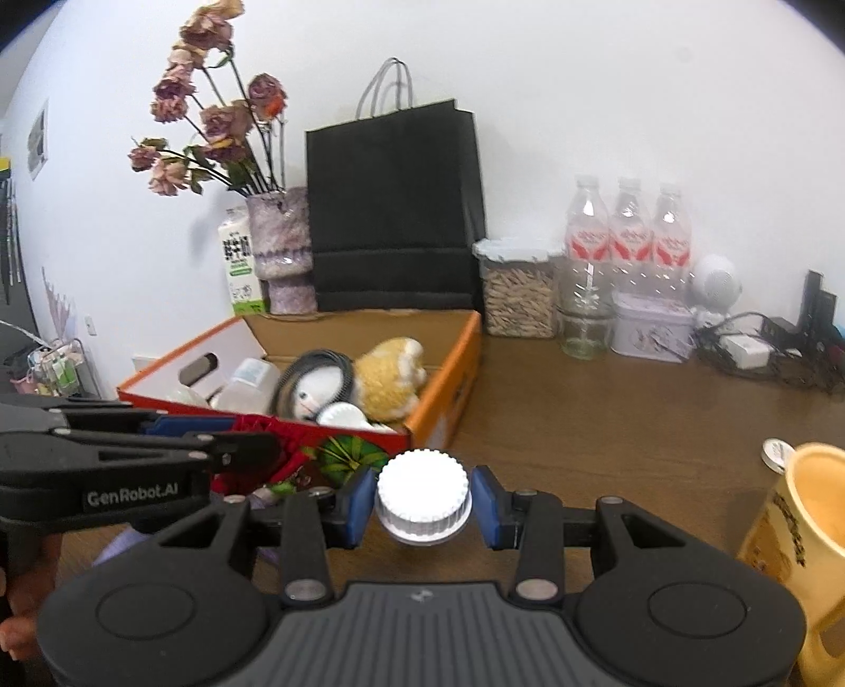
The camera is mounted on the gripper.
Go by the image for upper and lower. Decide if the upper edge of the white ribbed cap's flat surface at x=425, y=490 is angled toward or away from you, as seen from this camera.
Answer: Away.
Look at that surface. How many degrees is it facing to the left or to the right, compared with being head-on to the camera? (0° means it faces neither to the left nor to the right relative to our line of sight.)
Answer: 1° right.
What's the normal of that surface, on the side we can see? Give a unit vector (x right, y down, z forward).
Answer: (0.00, -0.86, -0.52)
